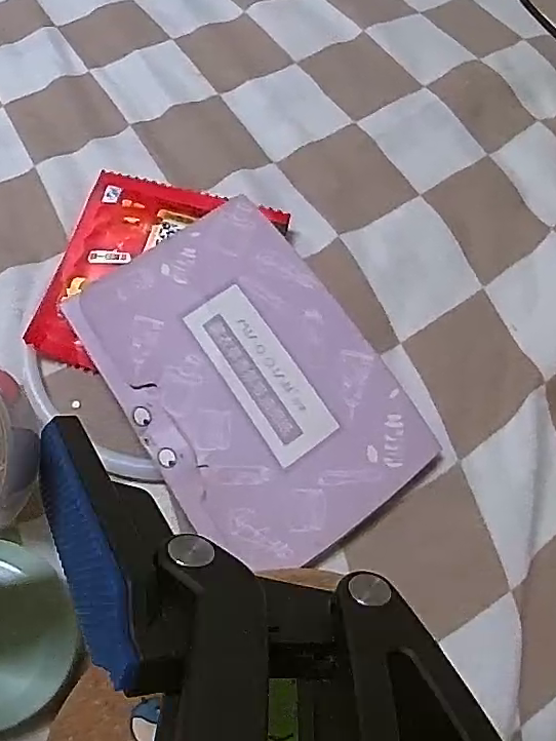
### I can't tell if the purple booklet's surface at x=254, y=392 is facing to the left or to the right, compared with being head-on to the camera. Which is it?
To the right

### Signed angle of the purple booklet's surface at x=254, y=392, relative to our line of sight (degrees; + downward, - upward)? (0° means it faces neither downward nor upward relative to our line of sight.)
-18

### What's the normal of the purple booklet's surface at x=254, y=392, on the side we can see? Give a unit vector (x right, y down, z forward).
x=0.18, y=-0.33, z=-0.93

